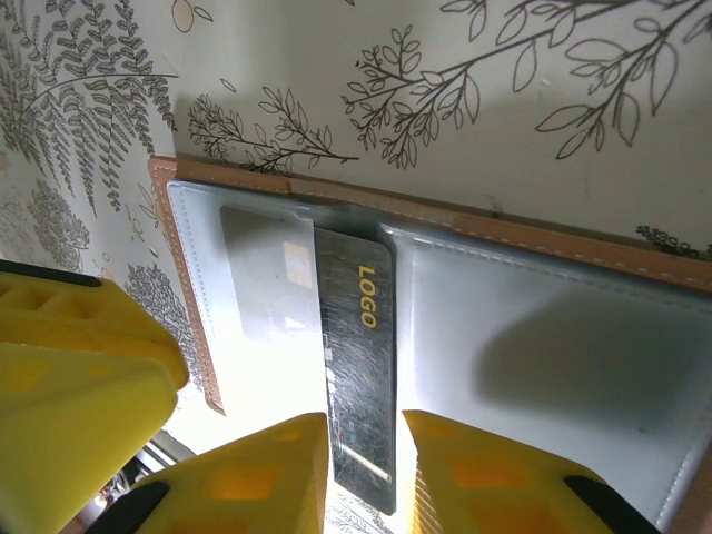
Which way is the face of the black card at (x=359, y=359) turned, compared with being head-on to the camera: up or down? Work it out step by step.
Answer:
Normal (right, down, forward): x=-0.60, y=0.41, z=-0.69
Result: Down.
